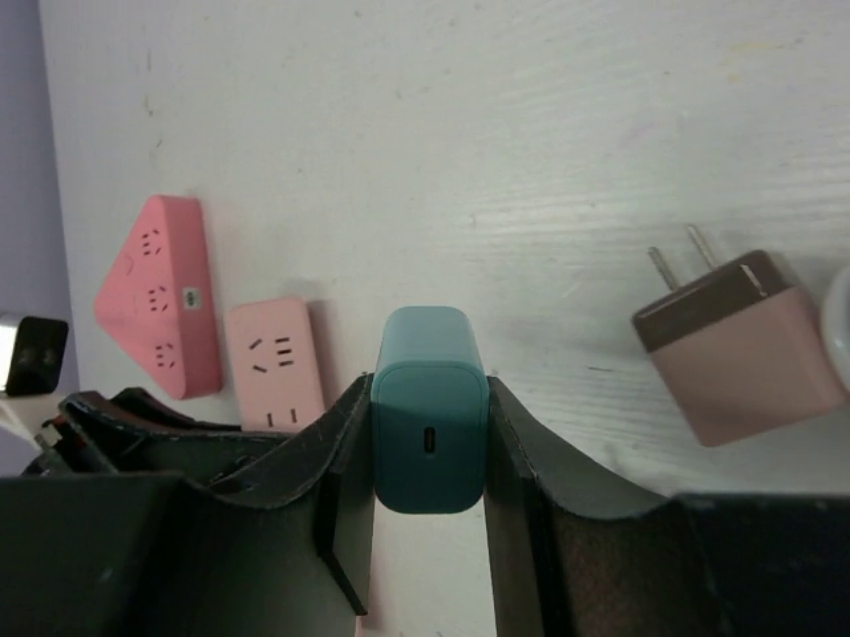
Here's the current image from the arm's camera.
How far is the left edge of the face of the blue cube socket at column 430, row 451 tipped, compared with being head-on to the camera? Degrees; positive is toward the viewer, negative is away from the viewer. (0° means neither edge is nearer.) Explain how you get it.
Normal (right, down, forward): (-0.02, 0.27, -0.96)
Result: -1
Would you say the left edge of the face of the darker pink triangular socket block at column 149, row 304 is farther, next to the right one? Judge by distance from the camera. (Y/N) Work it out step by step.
Normal (right, down, forward): (-0.52, 0.07, -0.85)
Result: Y
